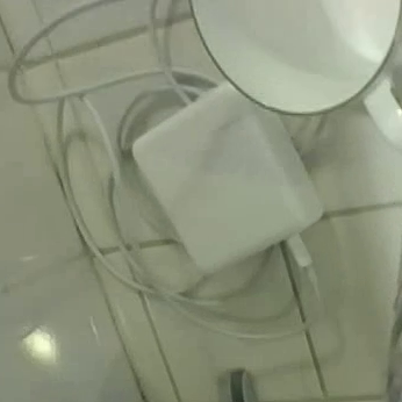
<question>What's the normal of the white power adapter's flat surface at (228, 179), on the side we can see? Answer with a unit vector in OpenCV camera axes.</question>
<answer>x=-0.47, y=0.27, z=-0.84</answer>
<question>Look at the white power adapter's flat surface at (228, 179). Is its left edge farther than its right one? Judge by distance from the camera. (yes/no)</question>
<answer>yes</answer>
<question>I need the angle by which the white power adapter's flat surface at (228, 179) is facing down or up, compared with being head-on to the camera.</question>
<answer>16° down</answer>
